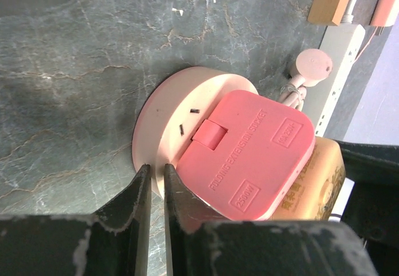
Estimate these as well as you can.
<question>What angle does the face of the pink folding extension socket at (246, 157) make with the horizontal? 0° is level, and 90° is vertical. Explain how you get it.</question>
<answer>Normal (right, down, forward): [-0.22, -0.37, -0.90]
Up: [0.74, 0.36, -0.56]
Result: 78 degrees</answer>
